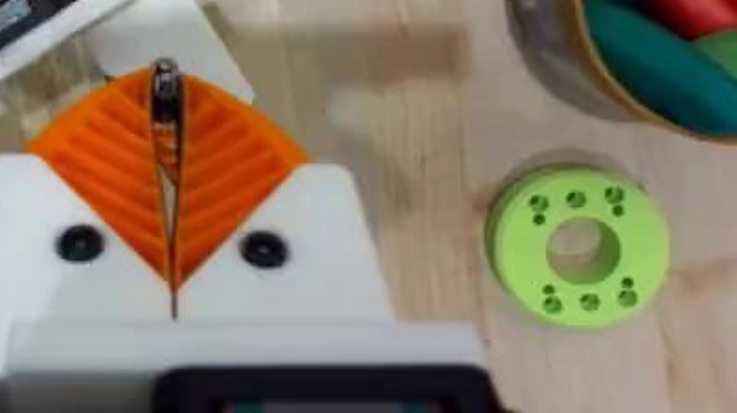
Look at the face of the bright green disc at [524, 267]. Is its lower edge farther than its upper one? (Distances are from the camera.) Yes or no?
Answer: Yes.
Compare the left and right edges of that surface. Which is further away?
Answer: The right edge.
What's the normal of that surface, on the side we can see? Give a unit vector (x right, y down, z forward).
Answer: (0.17, 0.26, -0.95)
